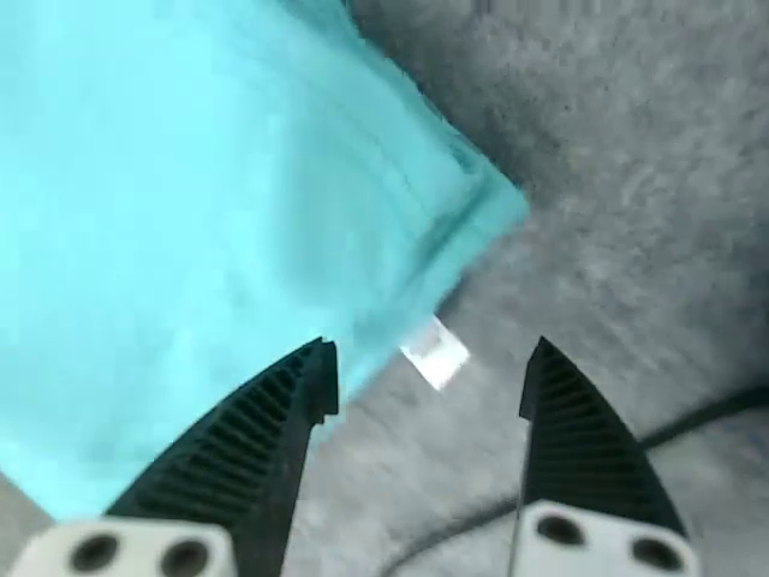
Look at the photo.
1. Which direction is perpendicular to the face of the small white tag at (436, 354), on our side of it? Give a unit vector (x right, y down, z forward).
x=-0.20, y=0.36, z=-0.91
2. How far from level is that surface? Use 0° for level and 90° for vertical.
3 degrees
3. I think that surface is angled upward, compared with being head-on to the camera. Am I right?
no
